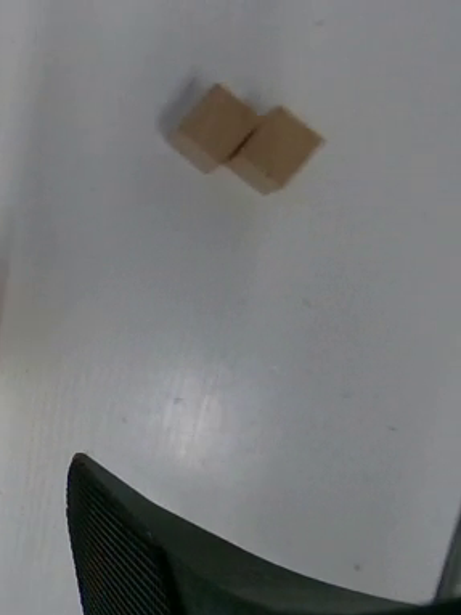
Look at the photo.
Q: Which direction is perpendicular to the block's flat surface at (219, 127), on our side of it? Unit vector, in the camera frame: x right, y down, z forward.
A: x=0.23, y=0.06, z=-0.97
